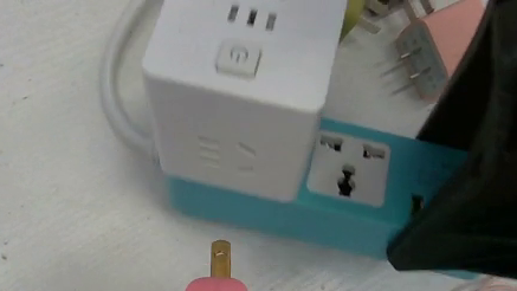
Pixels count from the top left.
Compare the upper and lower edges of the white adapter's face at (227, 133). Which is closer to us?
upper

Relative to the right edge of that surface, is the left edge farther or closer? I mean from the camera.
farther

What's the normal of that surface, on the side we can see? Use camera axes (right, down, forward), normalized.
[-0.17, 0.80, -0.58]

